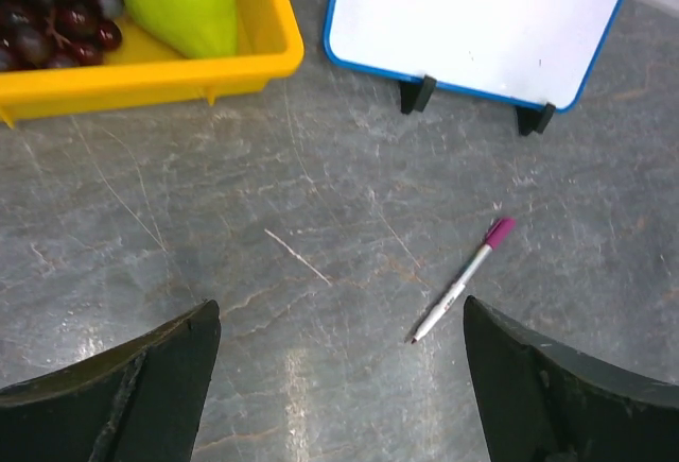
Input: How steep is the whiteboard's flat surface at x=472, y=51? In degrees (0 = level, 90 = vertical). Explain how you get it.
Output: Normal (right, down, forward): x=0.35, y=0.37, z=-0.86
Up: x=0.40, y=-0.18, z=-0.90
Result: 32 deg
